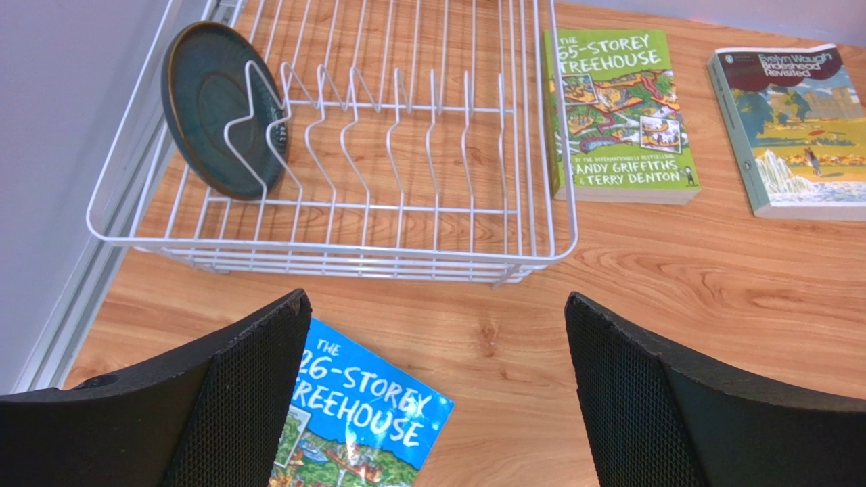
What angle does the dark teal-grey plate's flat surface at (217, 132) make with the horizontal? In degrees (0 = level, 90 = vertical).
67 degrees
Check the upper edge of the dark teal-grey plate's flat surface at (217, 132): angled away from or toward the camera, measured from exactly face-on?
away
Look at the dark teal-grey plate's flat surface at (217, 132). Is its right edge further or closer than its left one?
further
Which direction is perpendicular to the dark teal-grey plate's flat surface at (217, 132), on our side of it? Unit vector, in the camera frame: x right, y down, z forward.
x=0.93, y=-0.12, z=-0.35
